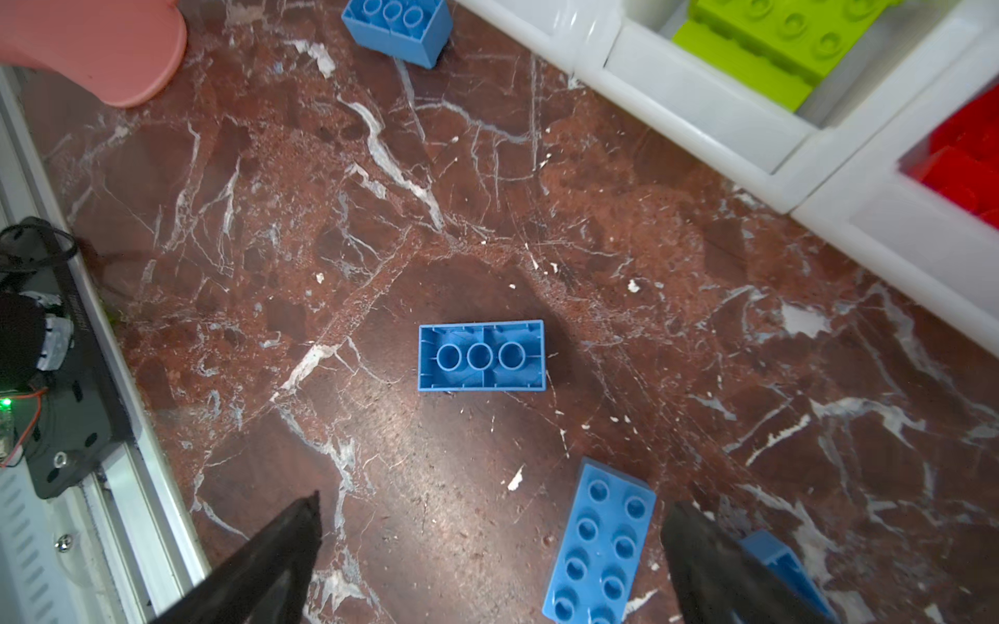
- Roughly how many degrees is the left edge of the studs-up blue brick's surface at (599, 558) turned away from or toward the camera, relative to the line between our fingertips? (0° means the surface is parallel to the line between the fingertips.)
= 12° away from the camera.
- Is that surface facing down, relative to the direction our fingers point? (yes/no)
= No.
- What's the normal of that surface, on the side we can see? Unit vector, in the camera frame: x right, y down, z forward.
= x=-0.16, y=-0.19, z=-0.97
